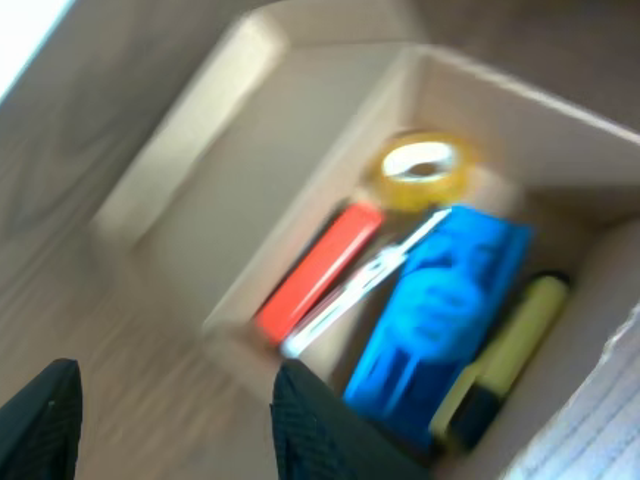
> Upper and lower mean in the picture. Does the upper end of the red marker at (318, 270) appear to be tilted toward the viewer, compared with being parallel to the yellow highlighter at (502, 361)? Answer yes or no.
yes
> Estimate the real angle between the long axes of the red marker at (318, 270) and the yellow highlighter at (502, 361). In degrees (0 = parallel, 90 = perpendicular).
21 degrees
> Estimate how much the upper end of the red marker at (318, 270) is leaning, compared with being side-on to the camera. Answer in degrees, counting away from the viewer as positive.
-4
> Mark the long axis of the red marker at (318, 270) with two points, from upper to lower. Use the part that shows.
(374, 207) and (263, 332)
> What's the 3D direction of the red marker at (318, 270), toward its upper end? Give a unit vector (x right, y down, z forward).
x=0.64, y=-0.76, z=-0.02
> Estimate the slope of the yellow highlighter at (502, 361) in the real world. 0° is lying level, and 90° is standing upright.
13 degrees
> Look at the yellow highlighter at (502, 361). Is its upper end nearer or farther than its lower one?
farther
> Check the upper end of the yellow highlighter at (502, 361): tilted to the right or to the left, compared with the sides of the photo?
right
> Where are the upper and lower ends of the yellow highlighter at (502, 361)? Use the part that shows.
(562, 275) and (443, 444)
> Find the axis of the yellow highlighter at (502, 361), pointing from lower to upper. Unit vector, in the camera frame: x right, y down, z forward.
x=0.59, y=-0.73, z=0.34
